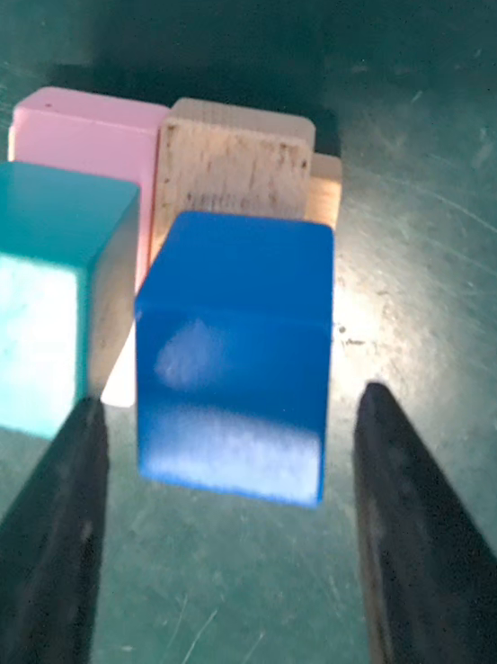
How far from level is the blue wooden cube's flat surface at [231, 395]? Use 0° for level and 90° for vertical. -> 4°.
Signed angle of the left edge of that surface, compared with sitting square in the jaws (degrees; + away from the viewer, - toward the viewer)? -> 10
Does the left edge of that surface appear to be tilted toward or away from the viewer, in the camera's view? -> Away.
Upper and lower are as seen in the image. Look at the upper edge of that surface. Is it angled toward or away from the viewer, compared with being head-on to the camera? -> Toward.
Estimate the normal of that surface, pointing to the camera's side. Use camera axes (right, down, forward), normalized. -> x=-0.11, y=0.52, z=-0.85
